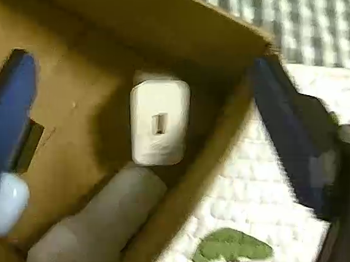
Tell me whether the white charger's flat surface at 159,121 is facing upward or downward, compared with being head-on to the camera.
Down
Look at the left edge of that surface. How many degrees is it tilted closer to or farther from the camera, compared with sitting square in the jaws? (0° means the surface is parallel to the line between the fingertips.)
Farther by 1°
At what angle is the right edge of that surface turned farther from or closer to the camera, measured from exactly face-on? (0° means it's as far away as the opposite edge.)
Farther by 1°
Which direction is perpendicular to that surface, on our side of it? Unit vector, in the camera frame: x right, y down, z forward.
x=0.06, y=0.24, z=-0.97
